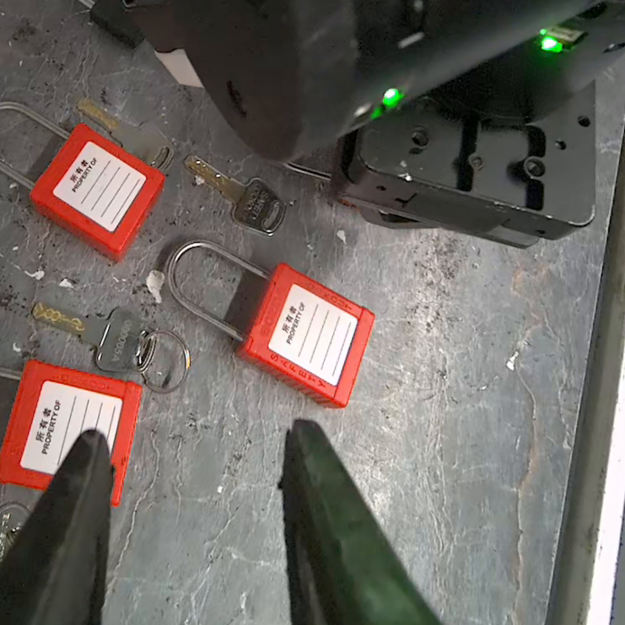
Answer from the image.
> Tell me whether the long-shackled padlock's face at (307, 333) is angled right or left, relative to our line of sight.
Right.
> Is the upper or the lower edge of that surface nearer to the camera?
The lower edge.
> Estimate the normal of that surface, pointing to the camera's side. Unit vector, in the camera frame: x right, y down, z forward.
[0.30, -0.17, -0.94]
